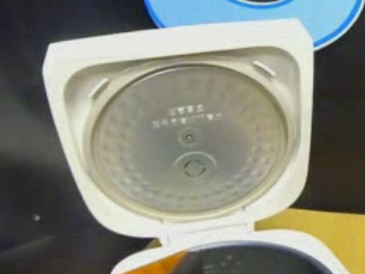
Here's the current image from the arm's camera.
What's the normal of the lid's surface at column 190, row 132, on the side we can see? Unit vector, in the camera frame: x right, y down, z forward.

(0.13, 0.53, -0.84)

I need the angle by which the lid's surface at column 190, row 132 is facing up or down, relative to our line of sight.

32° down.

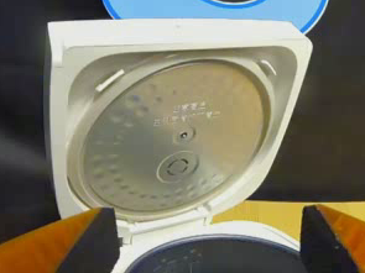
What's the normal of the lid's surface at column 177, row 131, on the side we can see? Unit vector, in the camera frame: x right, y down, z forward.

(0.47, 0.57, -0.67)

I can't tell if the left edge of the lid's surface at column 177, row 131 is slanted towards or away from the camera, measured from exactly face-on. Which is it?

Towards.

